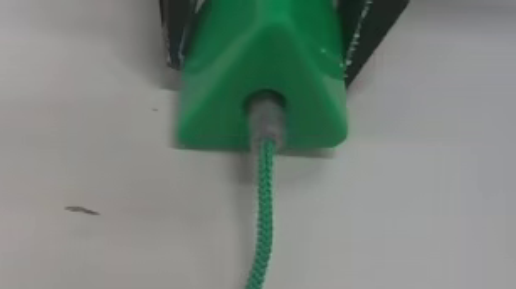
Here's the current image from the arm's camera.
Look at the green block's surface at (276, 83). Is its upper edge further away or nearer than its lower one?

nearer

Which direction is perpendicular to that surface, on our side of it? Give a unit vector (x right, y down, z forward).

[-0.01, 0.60, -0.80]

